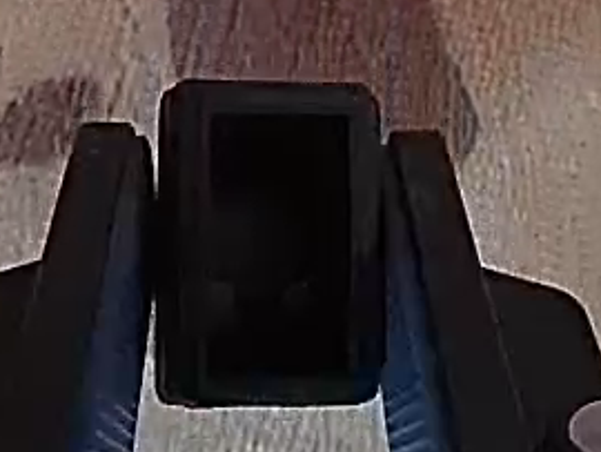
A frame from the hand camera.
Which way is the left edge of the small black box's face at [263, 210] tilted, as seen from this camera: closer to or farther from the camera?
Closer
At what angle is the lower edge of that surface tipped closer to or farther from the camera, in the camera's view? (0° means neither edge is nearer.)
1 deg farther
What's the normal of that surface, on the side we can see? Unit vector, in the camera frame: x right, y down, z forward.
(0.20, 0.02, -0.98)
